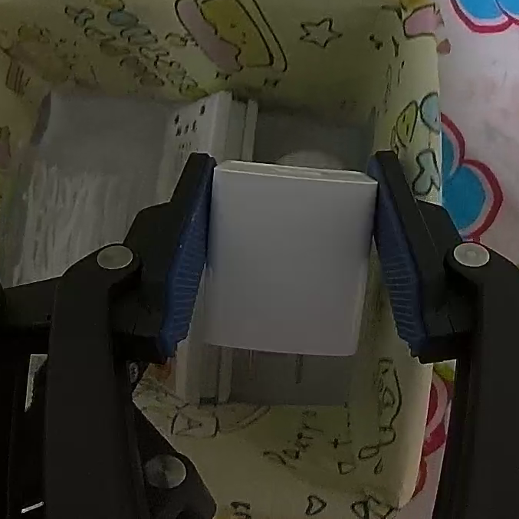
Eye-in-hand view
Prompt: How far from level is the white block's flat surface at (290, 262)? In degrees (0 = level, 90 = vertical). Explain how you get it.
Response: Normal (right, down, forward): x=-0.12, y=0.31, z=-0.94
Up: x=-0.16, y=-0.05, z=-0.98
Result: 21 deg

